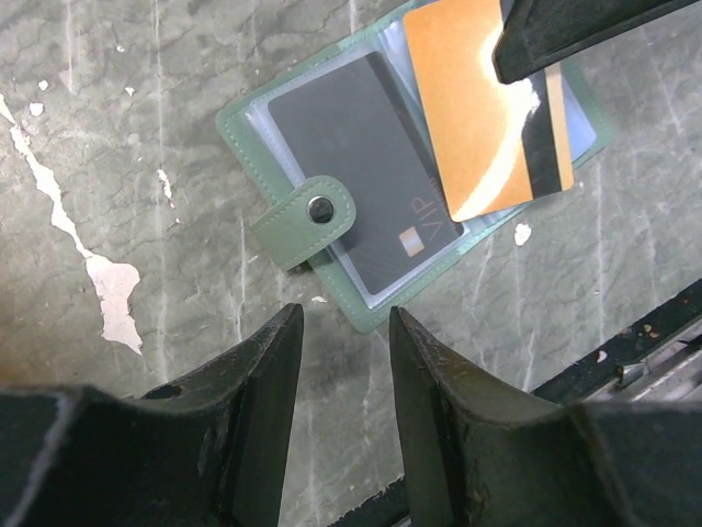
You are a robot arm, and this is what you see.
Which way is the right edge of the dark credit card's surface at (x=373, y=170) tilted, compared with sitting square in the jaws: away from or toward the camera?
away
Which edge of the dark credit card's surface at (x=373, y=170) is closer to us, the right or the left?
left
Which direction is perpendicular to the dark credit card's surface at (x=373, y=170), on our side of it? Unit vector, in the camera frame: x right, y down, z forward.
(0.27, 0.05, -0.96)
